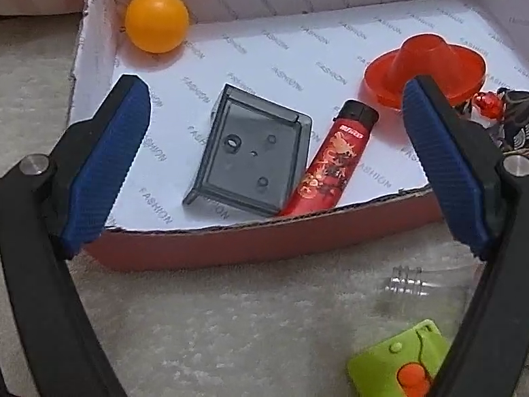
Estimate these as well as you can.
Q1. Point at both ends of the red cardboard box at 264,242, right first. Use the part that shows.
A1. 437,200 and 88,252

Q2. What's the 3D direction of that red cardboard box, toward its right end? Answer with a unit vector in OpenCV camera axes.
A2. (0.99, -0.16, 0.02)

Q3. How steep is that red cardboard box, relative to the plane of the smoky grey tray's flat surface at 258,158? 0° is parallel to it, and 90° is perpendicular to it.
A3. 24°

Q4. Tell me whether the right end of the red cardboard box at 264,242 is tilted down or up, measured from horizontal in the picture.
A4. up

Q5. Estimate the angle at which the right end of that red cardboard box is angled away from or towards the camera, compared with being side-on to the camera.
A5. 0°

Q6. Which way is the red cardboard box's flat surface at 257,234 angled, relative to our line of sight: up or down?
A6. down

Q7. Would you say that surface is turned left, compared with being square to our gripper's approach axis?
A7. no

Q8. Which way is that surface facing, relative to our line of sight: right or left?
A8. right

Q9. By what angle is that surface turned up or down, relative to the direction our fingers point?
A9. 19° down

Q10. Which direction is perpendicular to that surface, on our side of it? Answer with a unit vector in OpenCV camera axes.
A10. (0.16, 0.90, -0.41)

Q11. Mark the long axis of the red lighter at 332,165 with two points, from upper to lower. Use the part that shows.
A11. 364,103 and 298,225

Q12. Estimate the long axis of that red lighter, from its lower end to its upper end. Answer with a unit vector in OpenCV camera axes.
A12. (0.49, -0.76, 0.42)

